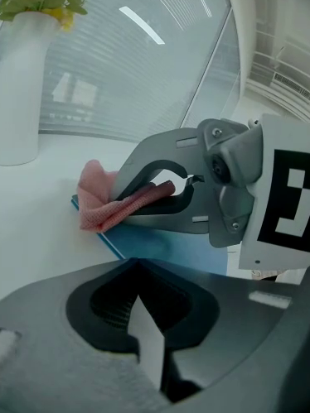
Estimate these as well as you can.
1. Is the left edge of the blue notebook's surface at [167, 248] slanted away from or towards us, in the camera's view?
towards
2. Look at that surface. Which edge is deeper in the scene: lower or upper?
upper
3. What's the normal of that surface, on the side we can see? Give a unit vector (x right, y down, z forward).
x=0.44, y=-0.71, z=-0.55
